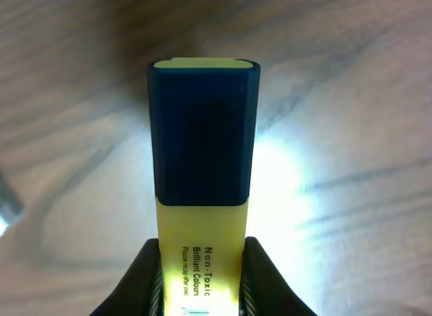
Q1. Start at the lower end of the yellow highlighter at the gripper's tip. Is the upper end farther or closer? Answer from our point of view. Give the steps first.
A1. Ends: upper (199, 58); lower (202, 315)
Axis, lower to upper (right, down, forward): (0.01, -0.92, -0.39)
Result: closer

